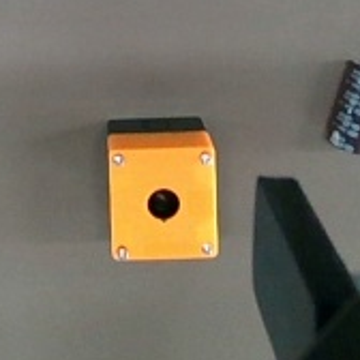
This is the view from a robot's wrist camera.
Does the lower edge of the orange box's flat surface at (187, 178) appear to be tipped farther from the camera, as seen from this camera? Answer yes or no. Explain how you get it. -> Normal (right, down, forward): x=0.09, y=0.38, z=-0.92
Result: Yes
